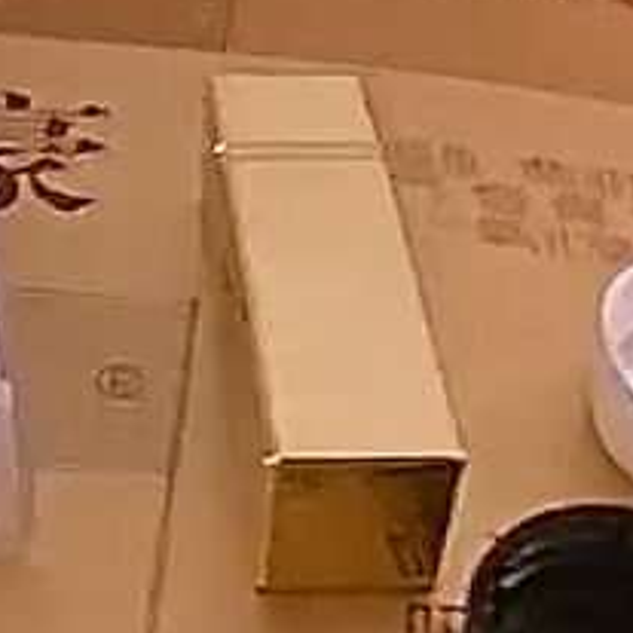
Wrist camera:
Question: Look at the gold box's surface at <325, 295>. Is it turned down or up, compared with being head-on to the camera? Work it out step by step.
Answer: Normal (right, down, forward): [0.05, -0.75, -0.66]
Result: Up

